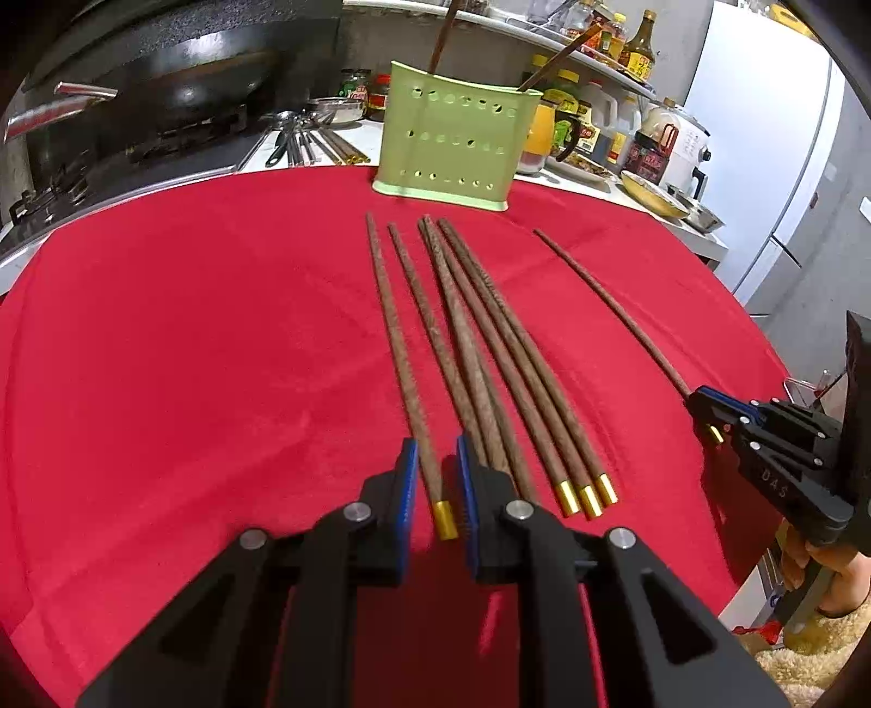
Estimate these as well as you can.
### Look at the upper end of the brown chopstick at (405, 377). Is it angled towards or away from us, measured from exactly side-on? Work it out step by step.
Ends: upper (368, 213); lower (448, 540)
Axis, lower to upper (right, down, forward): (-0.25, -0.76, 0.60)
Result: away

